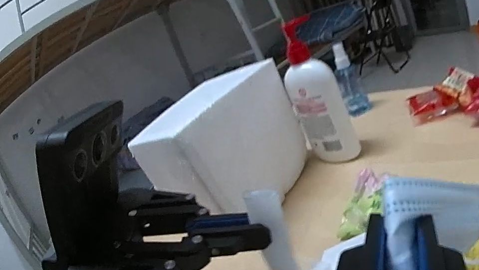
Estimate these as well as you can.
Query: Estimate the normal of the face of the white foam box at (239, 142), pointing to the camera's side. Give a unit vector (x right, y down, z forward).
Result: x=0.64, y=-0.06, z=-0.76
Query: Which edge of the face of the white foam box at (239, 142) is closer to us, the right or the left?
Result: The left edge
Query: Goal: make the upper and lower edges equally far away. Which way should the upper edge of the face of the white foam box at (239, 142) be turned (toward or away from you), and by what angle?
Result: Turn it toward me by 4 degrees
